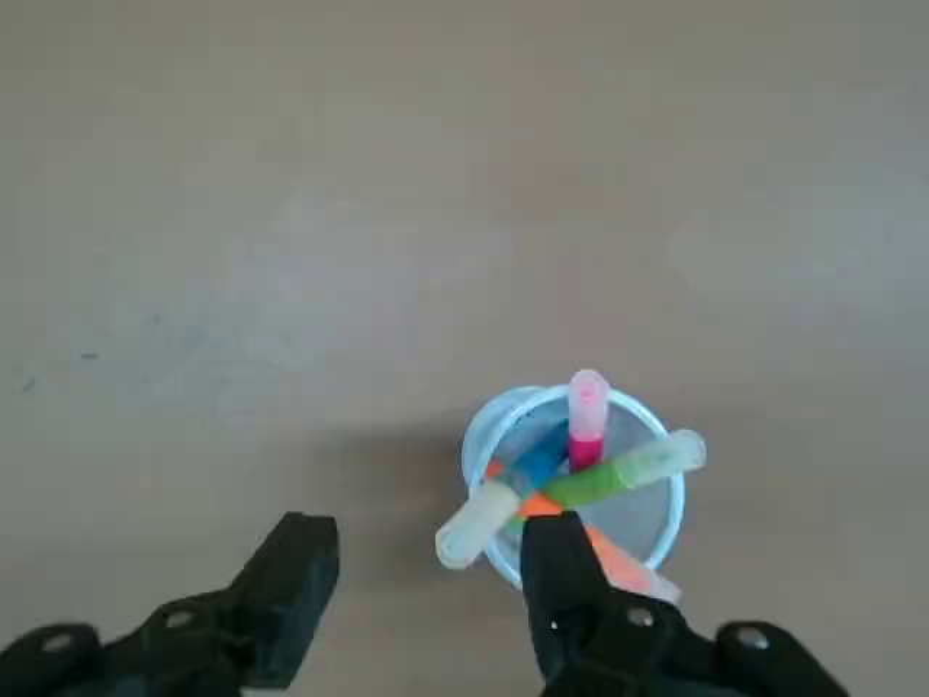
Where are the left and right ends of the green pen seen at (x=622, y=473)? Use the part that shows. (x=544, y=502) and (x=704, y=442)
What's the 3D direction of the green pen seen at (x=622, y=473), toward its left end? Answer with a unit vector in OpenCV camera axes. x=-0.67, y=0.45, z=0.59
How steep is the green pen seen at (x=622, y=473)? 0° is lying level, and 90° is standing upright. 42°
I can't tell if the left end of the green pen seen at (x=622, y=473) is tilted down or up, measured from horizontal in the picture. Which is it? down
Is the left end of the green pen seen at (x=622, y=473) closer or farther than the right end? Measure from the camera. farther
